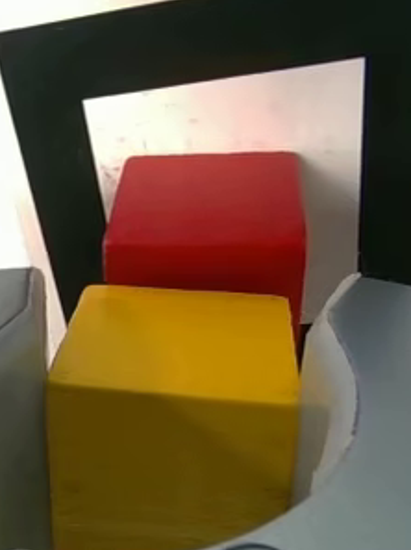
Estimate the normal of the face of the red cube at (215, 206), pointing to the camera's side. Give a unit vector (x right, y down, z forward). (-0.01, -0.83, -0.56)
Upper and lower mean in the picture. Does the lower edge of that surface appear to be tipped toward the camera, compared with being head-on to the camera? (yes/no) Yes
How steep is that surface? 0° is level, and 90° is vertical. 90°
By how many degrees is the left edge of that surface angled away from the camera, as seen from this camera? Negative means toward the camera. 1
